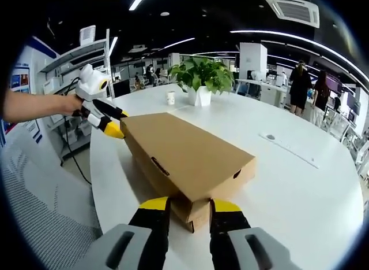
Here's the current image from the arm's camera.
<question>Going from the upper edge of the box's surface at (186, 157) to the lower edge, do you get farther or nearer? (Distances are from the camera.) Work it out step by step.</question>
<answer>Normal (right, down, forward): x=-0.03, y=-0.87, z=-0.49
Result: Nearer</answer>
